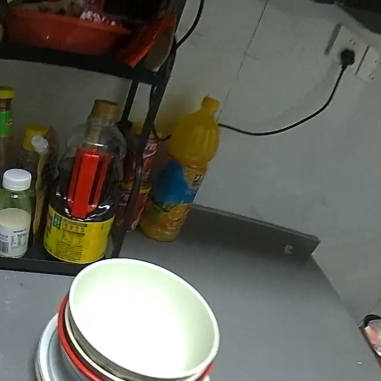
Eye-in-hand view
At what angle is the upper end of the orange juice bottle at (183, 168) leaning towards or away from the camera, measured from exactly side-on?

Towards by 14 degrees

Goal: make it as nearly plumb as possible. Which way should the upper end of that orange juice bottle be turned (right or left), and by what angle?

Turn it right by 2 degrees

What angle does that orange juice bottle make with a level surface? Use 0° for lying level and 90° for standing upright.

83 degrees

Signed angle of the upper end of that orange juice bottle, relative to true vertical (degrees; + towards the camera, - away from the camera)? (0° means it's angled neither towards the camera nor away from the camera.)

-6

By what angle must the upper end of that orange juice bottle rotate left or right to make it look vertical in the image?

Turn it left by 20 degrees

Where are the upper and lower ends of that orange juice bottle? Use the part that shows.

(209, 97) and (156, 240)

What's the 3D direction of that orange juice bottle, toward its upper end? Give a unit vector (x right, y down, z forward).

(0.35, -0.89, -0.29)

